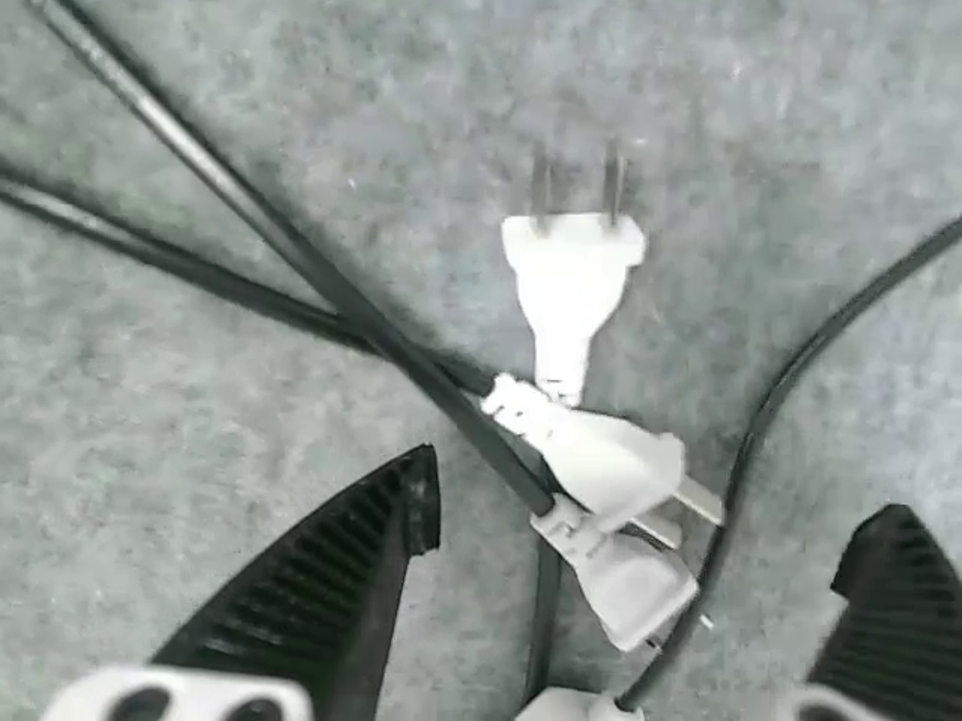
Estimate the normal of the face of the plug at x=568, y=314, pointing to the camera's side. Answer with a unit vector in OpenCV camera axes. (0.04, 0.44, -0.90)
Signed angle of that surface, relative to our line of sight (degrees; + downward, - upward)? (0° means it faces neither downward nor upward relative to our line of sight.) 22
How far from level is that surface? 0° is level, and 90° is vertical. 3 degrees.
